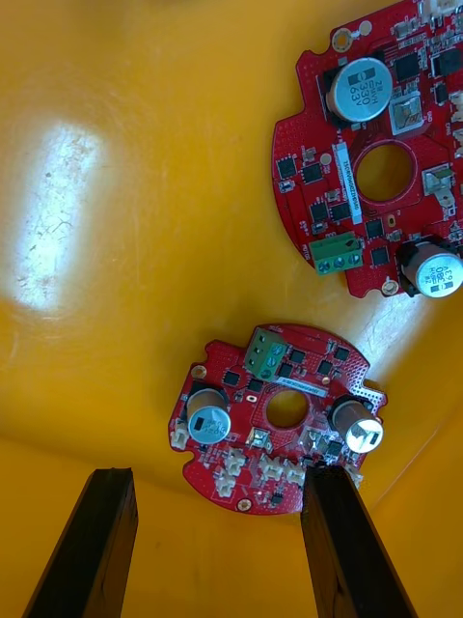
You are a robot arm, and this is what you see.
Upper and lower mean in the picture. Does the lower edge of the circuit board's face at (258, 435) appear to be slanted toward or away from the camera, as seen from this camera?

Away.

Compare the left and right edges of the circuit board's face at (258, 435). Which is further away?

Right.

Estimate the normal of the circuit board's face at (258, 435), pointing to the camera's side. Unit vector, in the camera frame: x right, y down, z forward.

(0.15, 0.26, -0.96)

